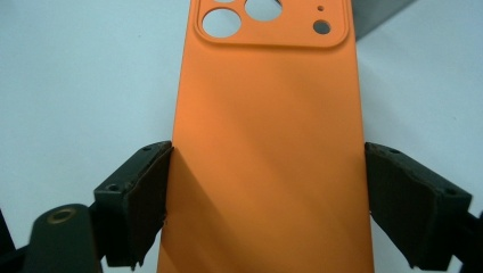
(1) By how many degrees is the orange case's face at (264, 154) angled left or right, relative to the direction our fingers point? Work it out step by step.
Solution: Normal (right, down, forward): (-0.03, -0.23, -0.97)
Fingers: (-0.01, -0.31, 0.95)
Result: 3° left
